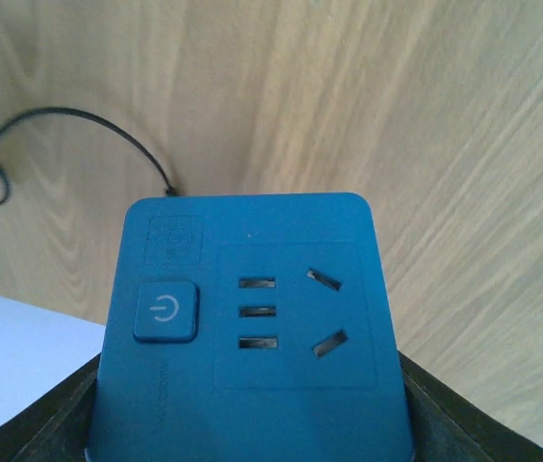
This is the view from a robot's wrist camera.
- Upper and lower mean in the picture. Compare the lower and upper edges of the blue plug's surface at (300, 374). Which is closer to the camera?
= the lower edge
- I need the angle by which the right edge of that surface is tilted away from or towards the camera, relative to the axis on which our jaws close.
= 2° towards the camera
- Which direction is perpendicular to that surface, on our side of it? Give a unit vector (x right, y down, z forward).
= (0.01, -0.48, -0.88)
